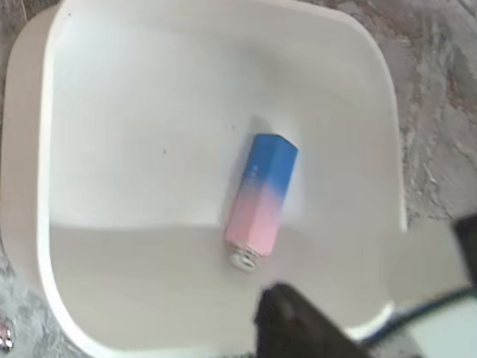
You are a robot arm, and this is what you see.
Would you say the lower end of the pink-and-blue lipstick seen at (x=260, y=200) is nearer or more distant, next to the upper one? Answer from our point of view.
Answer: Nearer.
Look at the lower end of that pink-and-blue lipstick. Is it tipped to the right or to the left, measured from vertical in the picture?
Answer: To the left.
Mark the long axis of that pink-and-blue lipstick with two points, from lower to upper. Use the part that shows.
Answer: (x=241, y=268) and (x=278, y=135)
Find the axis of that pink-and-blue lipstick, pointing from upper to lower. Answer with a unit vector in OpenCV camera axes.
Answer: [-0.33, 0.92, -0.23]
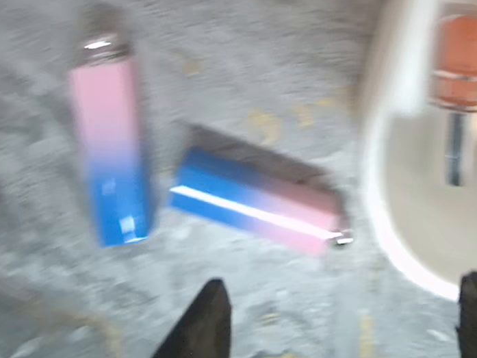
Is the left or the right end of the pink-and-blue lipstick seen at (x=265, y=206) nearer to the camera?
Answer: The left end.
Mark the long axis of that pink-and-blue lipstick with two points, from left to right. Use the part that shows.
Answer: (x=176, y=176) and (x=353, y=234)
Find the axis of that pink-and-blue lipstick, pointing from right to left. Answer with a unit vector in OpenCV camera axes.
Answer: [-0.94, -0.32, -0.10]
